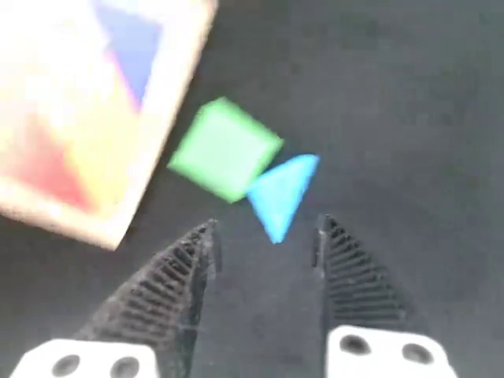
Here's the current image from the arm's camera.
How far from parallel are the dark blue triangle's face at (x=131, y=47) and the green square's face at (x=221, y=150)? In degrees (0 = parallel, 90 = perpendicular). 3°
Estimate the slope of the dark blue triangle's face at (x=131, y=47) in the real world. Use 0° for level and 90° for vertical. 4°
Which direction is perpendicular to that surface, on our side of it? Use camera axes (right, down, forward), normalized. (0.15, 0.19, -0.97)
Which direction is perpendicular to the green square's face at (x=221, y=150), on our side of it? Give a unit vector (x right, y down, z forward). (0.13, 0.23, -0.96)
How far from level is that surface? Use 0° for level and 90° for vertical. 1°
